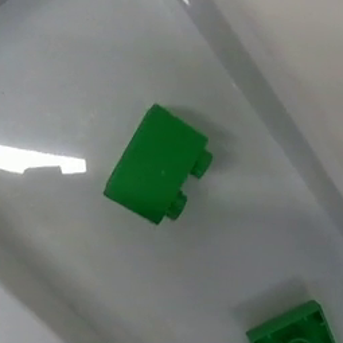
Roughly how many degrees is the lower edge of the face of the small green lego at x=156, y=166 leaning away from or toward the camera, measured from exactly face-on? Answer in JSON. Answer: {"direction": "away", "degrees": 3}
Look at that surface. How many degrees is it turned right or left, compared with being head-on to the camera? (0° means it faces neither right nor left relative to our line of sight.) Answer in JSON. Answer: {"direction": "right", "degrees": 3}
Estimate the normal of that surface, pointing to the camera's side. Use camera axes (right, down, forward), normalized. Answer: x=0.08, y=0.06, z=-0.99
